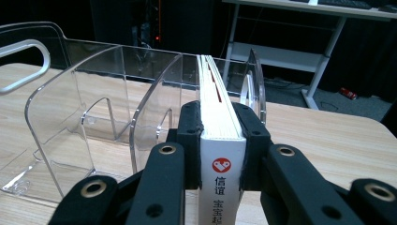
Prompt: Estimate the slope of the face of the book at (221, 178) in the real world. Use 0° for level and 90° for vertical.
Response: 80°.

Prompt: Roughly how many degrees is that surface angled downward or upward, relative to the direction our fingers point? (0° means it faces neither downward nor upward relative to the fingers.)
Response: 6° down.

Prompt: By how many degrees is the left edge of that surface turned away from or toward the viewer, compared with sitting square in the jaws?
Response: 0°.

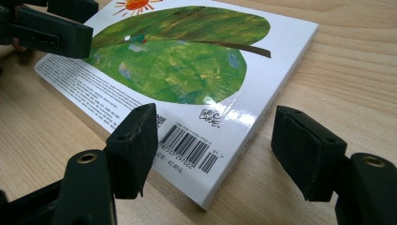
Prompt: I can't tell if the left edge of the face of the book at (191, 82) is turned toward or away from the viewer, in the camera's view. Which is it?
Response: Away.

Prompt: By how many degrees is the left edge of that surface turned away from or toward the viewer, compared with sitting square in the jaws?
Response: 12° away.

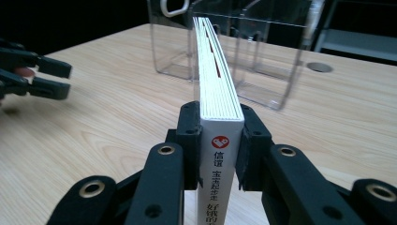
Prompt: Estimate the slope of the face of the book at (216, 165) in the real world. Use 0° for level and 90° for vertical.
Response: 83°.

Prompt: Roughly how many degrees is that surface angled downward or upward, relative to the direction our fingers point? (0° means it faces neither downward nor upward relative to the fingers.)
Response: 12° down.

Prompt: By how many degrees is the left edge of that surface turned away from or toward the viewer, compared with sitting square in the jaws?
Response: 1° toward.

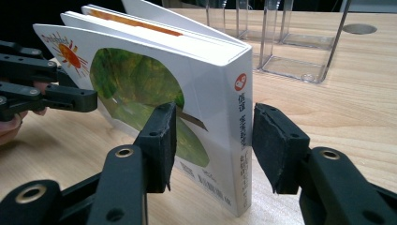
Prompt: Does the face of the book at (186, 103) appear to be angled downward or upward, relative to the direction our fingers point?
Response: Down.

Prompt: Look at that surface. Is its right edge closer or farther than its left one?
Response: Closer.

